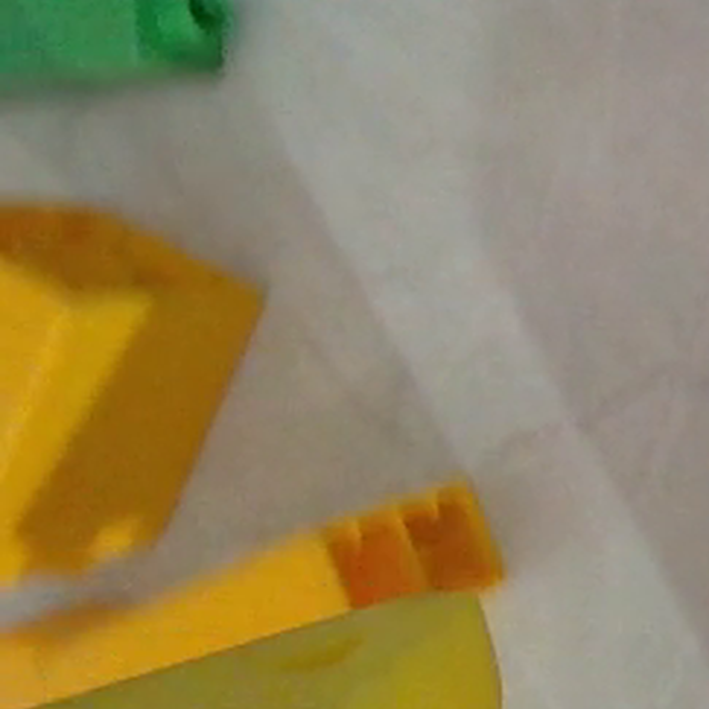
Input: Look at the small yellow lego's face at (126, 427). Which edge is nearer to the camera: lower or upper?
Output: upper
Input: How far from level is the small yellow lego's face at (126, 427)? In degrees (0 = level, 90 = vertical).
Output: 83 degrees
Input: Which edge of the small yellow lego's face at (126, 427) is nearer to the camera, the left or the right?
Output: left
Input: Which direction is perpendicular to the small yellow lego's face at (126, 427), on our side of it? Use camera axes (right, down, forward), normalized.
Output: [0.83, 0.40, -0.38]
